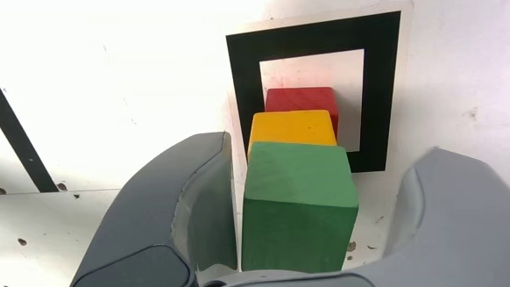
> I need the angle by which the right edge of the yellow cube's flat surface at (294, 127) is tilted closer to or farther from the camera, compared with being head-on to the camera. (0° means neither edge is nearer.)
0 degrees
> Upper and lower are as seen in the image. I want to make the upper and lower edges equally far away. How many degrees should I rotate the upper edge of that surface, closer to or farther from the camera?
turn it closer to the camera by 57 degrees
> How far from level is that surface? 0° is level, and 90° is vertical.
85 degrees
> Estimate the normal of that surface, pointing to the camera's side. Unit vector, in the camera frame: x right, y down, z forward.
(-0.07, -0.81, -0.58)
